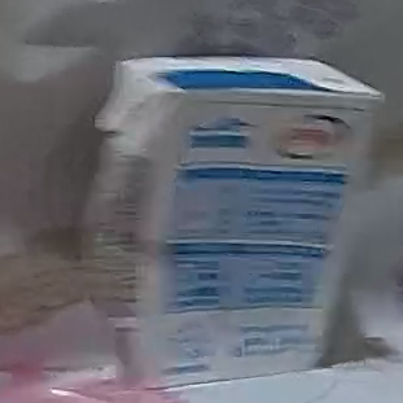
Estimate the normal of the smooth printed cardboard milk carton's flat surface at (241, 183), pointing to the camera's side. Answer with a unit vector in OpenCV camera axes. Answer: (0.25, 0.46, -0.85)
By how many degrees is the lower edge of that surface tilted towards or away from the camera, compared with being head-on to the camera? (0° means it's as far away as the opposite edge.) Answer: Away by 27 degrees
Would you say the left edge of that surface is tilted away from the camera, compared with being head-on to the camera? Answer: No
